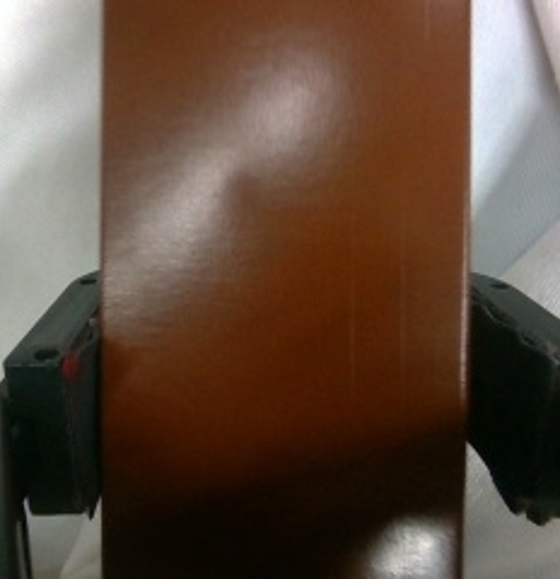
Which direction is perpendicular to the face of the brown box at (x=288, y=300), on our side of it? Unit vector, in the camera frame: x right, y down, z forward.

[0.05, 0.03, -1.00]

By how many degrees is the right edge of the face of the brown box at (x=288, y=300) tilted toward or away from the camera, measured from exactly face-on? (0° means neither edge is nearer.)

Away by 4 deg

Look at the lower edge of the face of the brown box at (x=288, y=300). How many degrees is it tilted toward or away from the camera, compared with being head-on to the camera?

Away by 3 deg

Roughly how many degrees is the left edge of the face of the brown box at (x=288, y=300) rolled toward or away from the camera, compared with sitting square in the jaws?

Away by 1 deg

